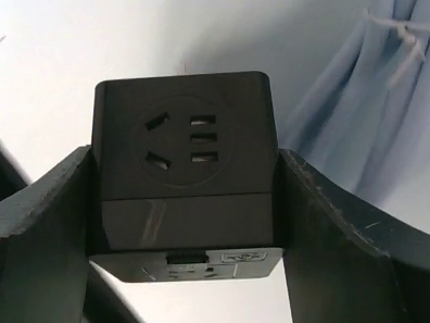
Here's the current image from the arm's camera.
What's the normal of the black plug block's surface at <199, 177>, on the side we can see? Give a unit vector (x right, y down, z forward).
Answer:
x=-0.02, y=-0.33, z=-0.94
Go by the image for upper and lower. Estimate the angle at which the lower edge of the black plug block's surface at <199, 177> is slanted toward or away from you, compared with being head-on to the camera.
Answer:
toward me by 17°
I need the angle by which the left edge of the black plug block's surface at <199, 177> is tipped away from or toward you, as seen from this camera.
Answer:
away from me by 4°
